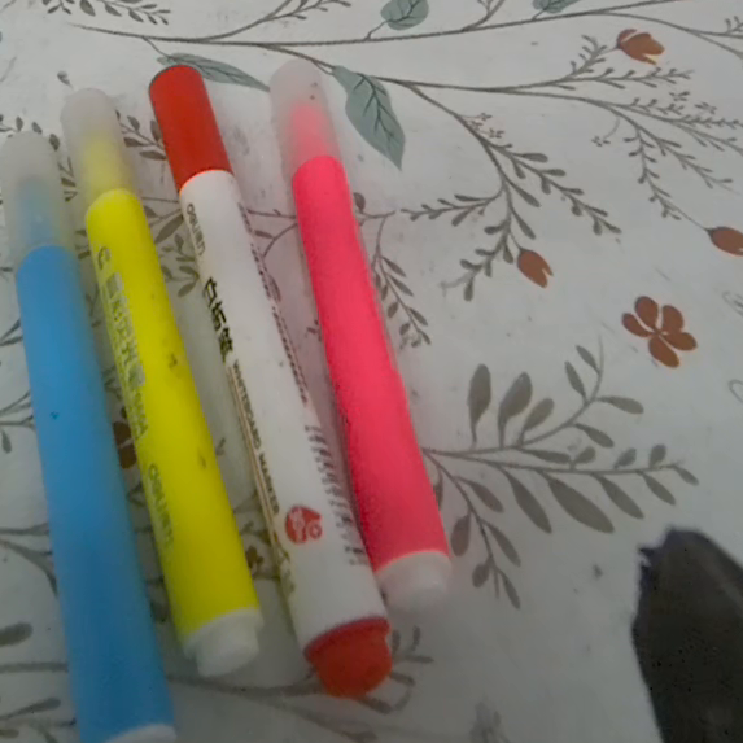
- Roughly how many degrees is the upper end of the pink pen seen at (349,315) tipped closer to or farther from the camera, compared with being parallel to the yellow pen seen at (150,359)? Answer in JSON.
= {"direction": "farther", "degrees": 4}
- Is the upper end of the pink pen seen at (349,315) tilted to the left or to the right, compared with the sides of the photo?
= Left.
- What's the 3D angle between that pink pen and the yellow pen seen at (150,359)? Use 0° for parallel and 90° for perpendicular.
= 10°.
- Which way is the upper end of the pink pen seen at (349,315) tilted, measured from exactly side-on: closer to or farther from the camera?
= Farther.
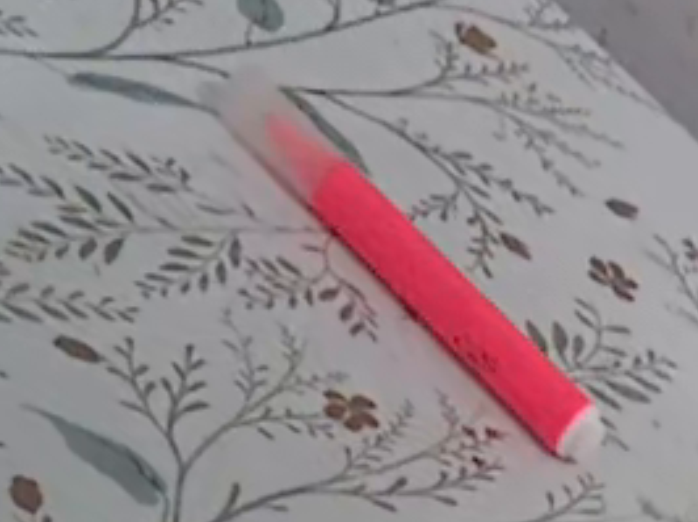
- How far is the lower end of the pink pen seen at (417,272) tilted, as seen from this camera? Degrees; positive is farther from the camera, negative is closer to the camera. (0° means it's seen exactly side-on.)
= -31
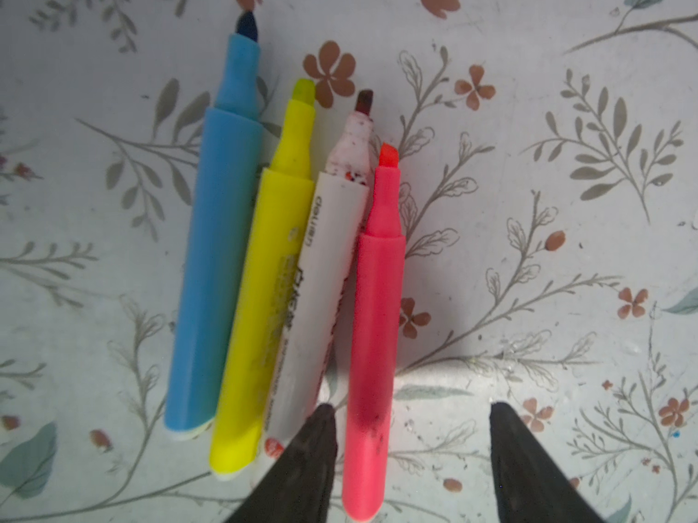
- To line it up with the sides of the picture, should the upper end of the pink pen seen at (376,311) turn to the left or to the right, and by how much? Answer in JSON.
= {"turn": "left", "degrees": 4}
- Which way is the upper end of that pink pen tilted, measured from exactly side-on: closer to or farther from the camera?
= Closer.
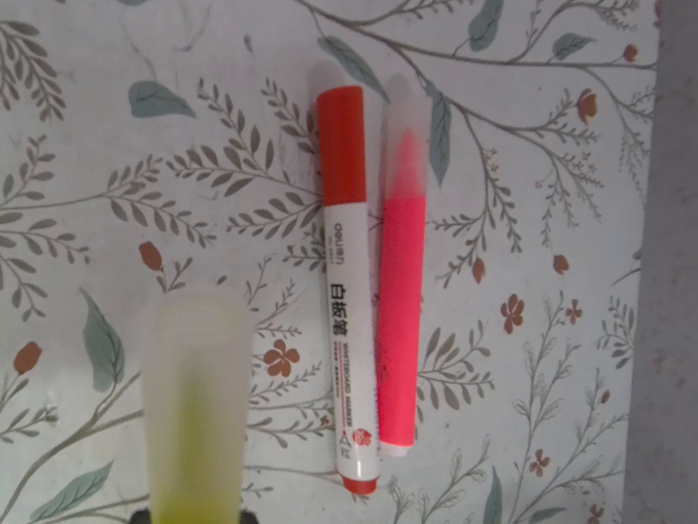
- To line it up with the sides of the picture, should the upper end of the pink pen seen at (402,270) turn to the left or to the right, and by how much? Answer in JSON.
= {"turn": "left", "degrees": 2}
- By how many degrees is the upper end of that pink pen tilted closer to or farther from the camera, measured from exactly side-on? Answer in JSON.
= {"direction": "farther", "degrees": 1}
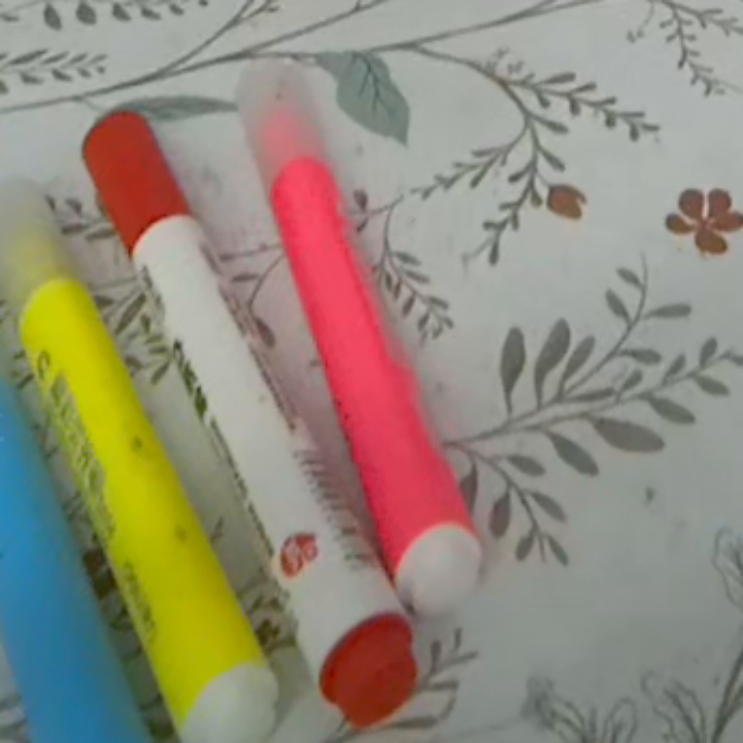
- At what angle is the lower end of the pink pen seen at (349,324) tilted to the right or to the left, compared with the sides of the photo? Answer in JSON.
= {"direction": "right", "degrees": 19}
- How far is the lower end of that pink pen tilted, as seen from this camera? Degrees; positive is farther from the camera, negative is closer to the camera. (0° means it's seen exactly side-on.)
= -45
